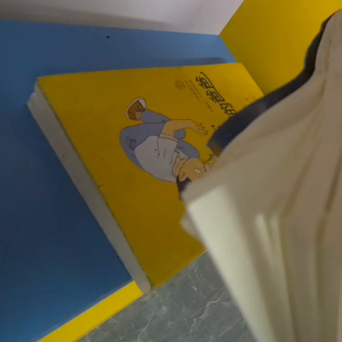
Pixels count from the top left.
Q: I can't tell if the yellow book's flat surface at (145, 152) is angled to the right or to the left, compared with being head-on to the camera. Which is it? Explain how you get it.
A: Normal (right, down, forward): (0.40, -0.50, -0.77)
Result: Right
